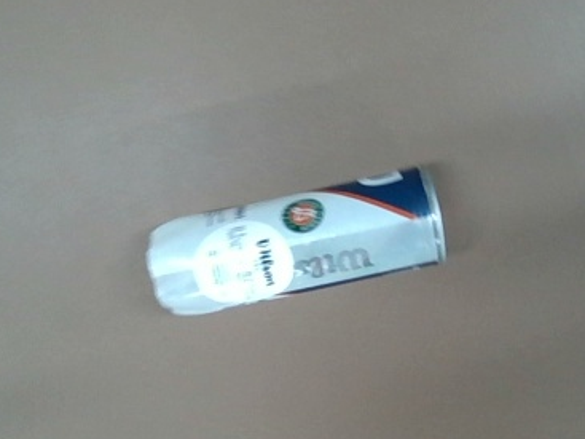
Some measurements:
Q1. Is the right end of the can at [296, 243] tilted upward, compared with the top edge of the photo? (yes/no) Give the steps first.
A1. Ends: right [439, 209]; left [150, 278]
Result: yes

